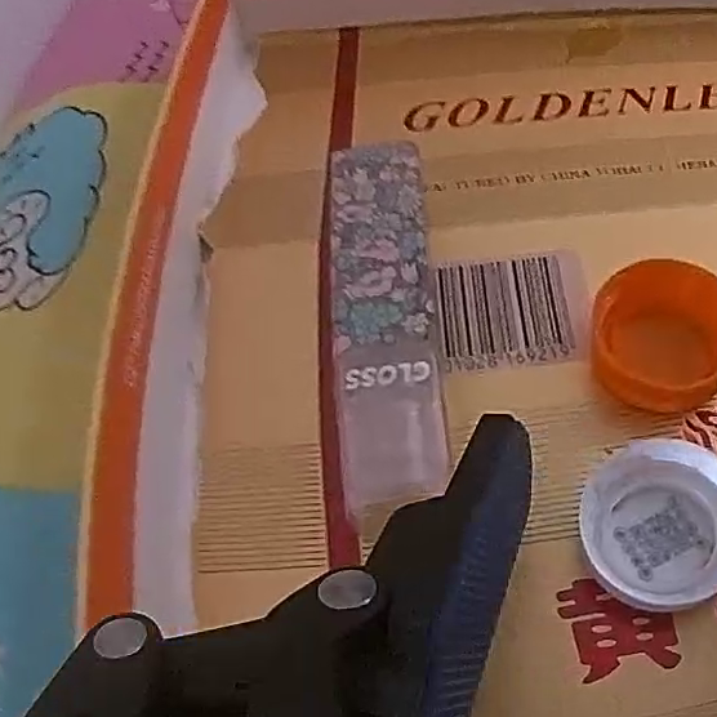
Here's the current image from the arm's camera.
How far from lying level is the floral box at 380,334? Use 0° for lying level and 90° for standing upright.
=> 5°
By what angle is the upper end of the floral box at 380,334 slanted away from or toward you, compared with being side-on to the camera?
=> 32° away from me
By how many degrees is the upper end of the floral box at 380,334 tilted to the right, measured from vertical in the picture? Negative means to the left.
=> -4
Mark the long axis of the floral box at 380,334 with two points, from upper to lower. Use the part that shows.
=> 372,142 and 401,524
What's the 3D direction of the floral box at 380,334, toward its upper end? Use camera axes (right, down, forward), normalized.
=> (-0.05, -0.88, 0.48)
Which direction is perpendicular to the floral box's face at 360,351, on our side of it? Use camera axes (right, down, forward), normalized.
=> (-0.17, -0.47, -0.87)
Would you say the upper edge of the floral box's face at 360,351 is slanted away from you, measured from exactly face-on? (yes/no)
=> yes
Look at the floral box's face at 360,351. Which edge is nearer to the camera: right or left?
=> the right edge
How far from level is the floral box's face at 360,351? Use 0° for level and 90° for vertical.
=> 5°
